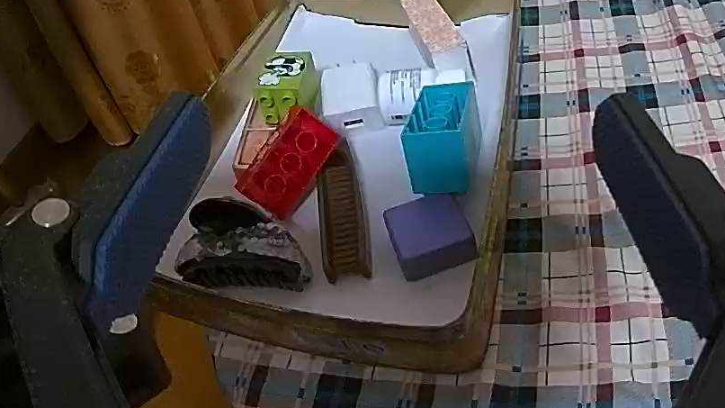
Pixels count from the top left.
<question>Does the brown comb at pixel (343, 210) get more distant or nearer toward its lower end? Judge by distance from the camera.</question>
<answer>Nearer</answer>
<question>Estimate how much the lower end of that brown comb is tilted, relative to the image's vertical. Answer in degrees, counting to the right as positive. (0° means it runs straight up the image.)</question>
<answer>4</answer>
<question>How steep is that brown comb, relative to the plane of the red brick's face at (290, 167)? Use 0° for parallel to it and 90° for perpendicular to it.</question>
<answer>46 degrees</answer>
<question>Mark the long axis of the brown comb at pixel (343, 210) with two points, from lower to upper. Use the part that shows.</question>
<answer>(348, 283) and (338, 137)</answer>
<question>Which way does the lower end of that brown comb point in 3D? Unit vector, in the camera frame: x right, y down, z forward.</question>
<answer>x=0.08, y=0.77, z=-0.63</answer>
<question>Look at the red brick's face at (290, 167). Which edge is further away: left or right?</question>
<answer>Right</answer>
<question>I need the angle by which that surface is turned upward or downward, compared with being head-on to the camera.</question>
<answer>5 degrees down</answer>
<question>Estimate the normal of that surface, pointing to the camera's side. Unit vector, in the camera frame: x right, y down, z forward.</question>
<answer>x=0.32, y=0.14, z=-0.94</answer>
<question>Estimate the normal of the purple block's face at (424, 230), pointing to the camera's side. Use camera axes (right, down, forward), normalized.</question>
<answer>x=-0.22, y=-0.65, z=-0.73</answer>
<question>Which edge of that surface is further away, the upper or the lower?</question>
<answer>Upper</answer>
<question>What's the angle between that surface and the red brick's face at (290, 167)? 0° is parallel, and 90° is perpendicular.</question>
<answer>58 degrees</answer>
